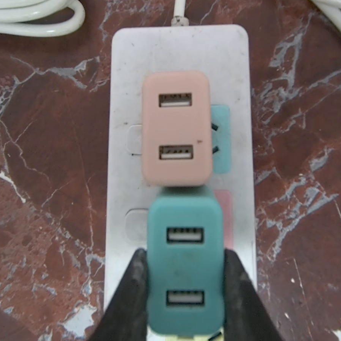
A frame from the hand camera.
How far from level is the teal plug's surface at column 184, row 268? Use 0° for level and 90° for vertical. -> 3°
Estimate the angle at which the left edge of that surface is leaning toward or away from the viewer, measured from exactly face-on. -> 1° away
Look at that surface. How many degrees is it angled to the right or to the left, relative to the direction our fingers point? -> 2° left
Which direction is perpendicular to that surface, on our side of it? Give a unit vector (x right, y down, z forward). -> (-0.06, 0.04, -1.00)
